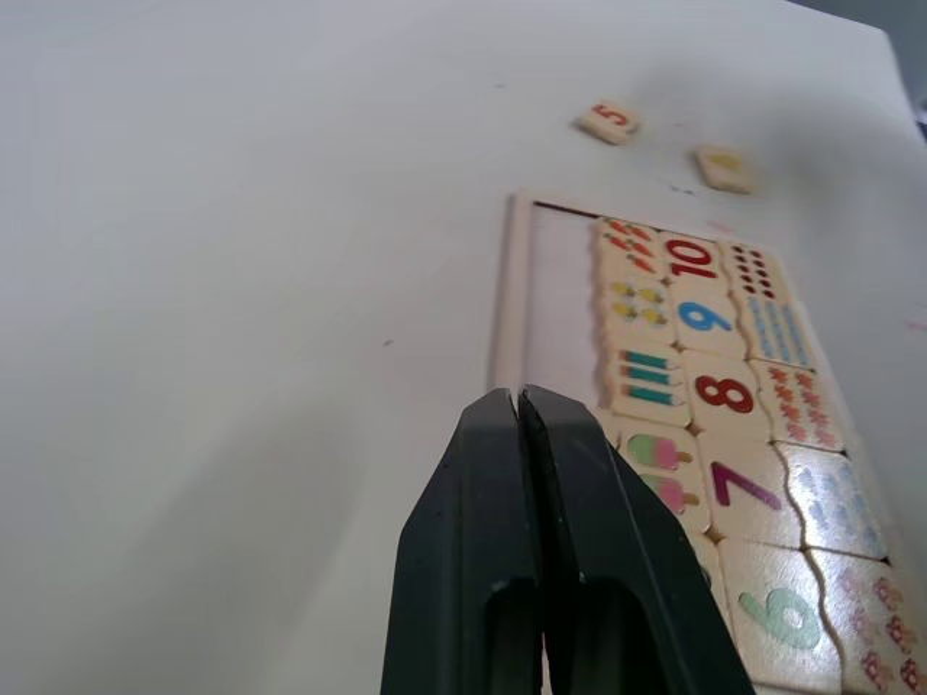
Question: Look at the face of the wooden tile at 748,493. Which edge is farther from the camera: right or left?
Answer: the right edge

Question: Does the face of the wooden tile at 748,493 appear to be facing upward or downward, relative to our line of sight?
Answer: upward

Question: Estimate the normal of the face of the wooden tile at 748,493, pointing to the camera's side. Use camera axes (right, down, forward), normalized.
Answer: (0.19, -0.65, -0.74)

